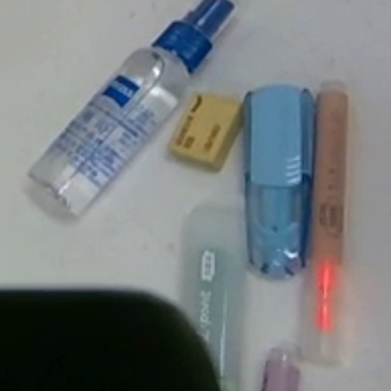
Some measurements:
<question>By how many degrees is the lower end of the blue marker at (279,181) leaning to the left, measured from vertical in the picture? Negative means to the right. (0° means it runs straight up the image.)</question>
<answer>0</answer>
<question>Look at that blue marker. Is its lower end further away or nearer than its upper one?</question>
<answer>Nearer</answer>
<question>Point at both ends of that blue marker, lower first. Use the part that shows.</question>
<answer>(278,279) and (279,85)</answer>
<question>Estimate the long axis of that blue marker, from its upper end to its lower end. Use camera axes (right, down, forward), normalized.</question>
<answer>[-0.08, 0.96, -0.26]</answer>
